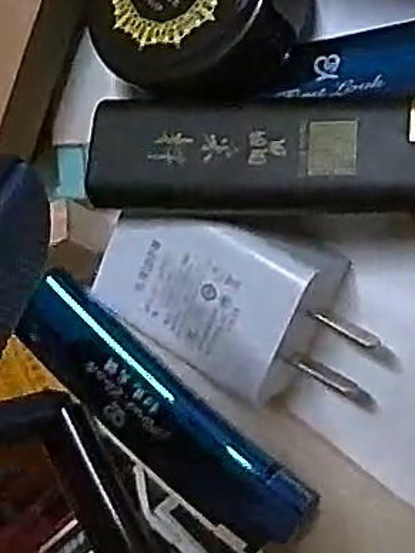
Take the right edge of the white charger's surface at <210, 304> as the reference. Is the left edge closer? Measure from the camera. No.
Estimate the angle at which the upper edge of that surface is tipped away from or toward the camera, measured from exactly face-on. 14 deg toward the camera.
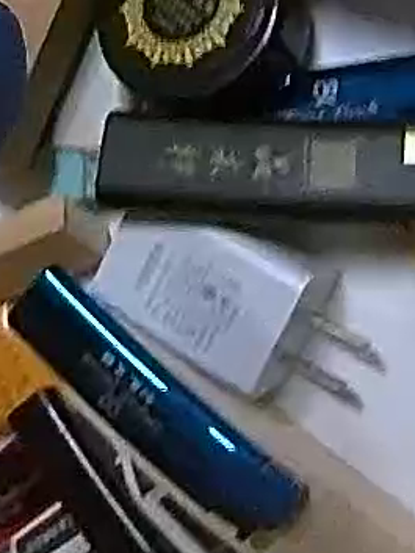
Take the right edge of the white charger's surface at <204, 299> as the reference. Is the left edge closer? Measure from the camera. No.
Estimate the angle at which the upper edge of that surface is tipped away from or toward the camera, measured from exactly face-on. 10 deg toward the camera.
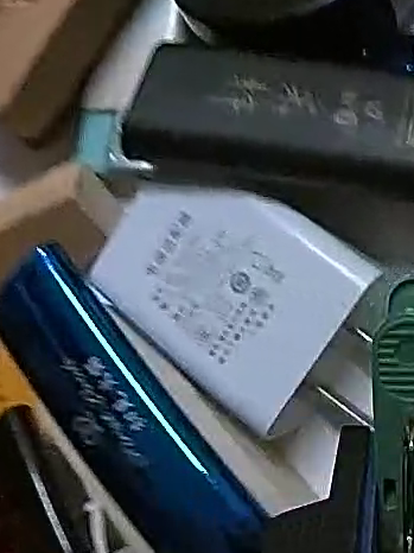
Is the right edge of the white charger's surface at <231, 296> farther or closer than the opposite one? Closer.
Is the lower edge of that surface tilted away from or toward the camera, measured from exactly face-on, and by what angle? 3 deg toward the camera.
